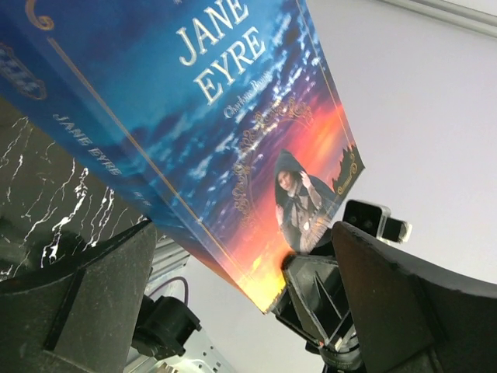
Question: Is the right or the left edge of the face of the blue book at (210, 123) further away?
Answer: right

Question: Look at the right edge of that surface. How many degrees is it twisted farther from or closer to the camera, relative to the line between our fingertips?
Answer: 47 degrees farther

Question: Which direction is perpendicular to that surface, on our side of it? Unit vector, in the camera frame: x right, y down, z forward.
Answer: (0.73, 0.22, -0.64)

